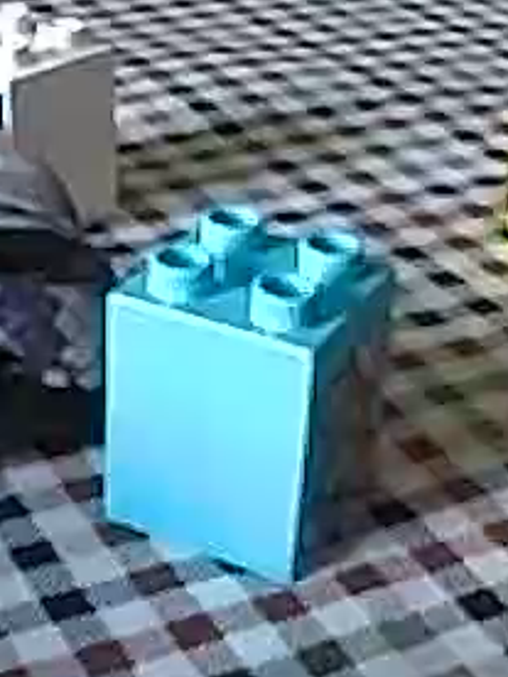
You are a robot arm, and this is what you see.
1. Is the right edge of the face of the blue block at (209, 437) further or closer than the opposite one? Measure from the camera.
closer
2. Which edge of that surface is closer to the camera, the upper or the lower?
the upper edge
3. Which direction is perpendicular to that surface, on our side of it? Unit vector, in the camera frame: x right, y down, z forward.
[-0.43, 0.38, -0.82]
